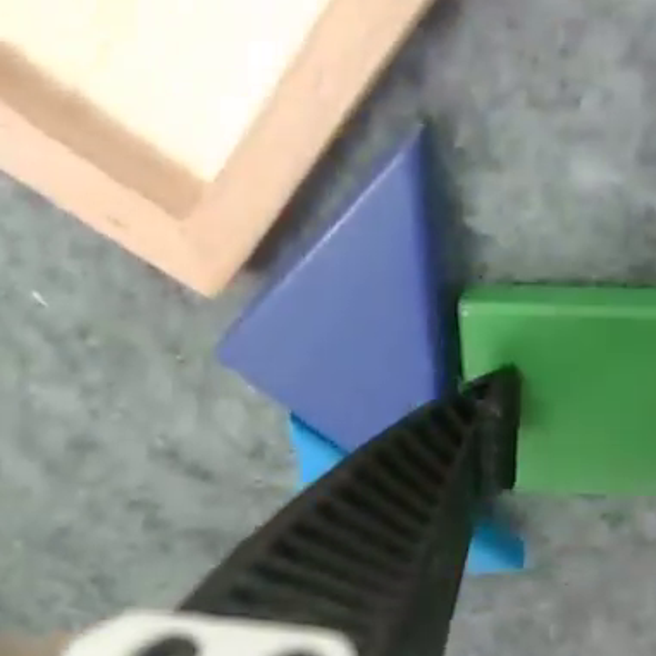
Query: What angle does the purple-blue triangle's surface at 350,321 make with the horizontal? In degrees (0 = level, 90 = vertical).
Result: 1°.
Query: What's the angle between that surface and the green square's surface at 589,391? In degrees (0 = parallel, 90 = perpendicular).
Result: 1°.
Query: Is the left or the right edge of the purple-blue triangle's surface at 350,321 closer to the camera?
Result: Right.
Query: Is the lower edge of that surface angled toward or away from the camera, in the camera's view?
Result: Away.
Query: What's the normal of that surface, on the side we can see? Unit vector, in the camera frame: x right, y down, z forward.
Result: x=-0.28, y=0.52, z=-0.81
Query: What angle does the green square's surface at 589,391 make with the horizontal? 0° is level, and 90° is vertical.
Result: 1°.
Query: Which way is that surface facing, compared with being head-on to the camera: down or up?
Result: Down.
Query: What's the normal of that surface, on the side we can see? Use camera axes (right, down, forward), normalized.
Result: x=-0.28, y=0.53, z=-0.80
